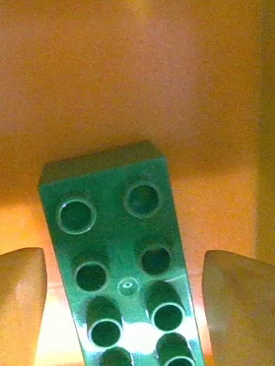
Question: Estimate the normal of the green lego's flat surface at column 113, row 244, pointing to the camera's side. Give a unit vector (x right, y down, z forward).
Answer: x=0.14, y=0.28, z=-0.95

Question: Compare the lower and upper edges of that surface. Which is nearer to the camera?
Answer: The upper edge

